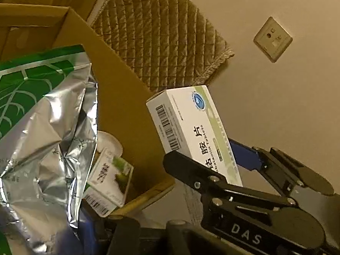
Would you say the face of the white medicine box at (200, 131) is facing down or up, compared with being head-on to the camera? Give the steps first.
Normal (right, down, forward): x=0.71, y=-0.35, z=-0.61
Result: Up

